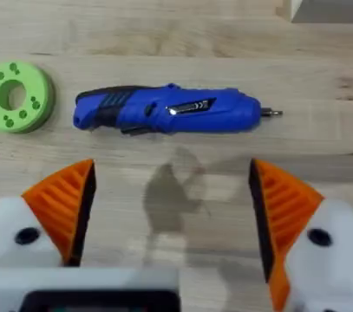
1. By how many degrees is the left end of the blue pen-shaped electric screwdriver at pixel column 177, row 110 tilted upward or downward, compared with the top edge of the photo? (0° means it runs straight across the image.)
Up by 2 deg.
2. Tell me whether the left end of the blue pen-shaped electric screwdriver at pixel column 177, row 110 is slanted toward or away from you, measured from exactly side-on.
Away.
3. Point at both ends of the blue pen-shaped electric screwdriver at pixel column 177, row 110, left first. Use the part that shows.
column 74, row 107 and column 282, row 114
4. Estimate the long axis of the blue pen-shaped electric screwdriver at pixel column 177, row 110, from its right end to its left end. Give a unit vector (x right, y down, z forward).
x=-0.99, y=-0.05, z=0.13
